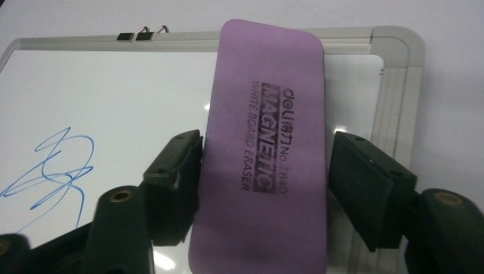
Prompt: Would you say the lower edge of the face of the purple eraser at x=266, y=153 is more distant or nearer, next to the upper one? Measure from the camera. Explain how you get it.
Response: Normal (right, down, forward): x=0.01, y=-0.28, z=-0.96
Result: nearer

